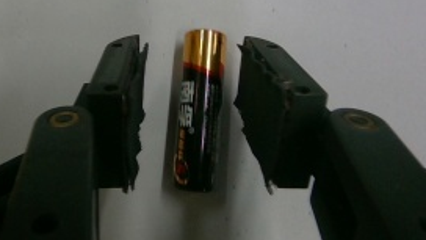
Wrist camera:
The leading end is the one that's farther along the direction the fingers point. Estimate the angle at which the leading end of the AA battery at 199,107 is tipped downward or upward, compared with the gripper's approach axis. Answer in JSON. {"direction": "up", "degrees": 60}
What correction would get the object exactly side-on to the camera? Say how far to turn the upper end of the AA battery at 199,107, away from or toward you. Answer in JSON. {"turn": "toward", "degrees": 4}
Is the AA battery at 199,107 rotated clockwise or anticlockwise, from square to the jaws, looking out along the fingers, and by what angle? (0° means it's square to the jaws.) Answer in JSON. {"direction": "clockwise", "degrees": 6}
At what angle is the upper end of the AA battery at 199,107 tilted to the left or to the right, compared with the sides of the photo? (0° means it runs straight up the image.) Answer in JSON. {"direction": "right", "degrees": 4}
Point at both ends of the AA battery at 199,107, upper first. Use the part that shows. 205,29 and 193,190
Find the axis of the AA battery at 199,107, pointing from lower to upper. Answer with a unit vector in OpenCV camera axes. x=0.08, y=-1.00, z=0.03
